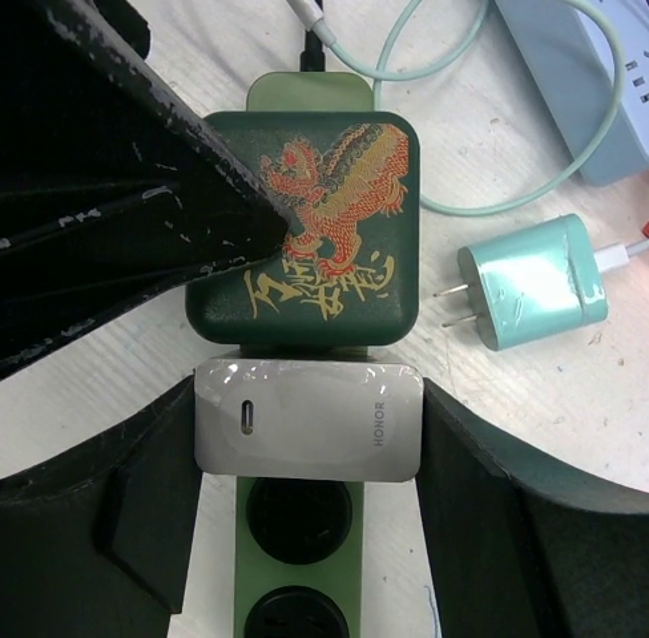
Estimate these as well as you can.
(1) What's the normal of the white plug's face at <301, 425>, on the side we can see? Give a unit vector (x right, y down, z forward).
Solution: x=-0.07, y=0.01, z=-1.00
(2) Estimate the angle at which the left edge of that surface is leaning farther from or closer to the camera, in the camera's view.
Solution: 7° farther
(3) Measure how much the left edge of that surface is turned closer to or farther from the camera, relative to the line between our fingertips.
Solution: 5° farther
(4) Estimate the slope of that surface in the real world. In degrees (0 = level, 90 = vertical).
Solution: 9°
